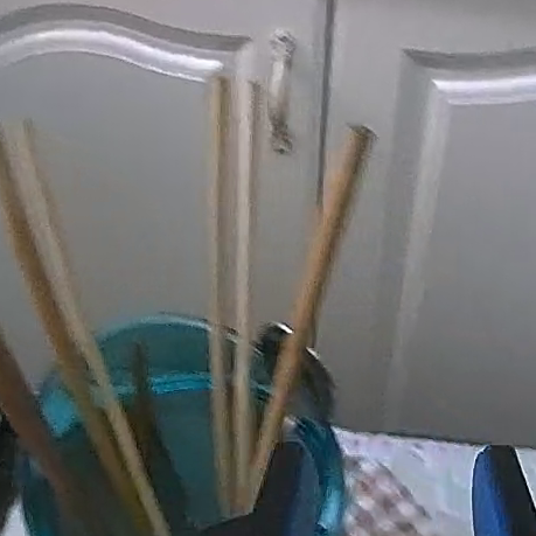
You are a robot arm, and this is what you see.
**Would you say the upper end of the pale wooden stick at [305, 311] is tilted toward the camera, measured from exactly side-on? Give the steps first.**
Ends: upper [362, 126]; lower [251, 496]
Axis, lower to upper (right, down, forward): (0.23, -0.86, -0.47)
Result: Yes.

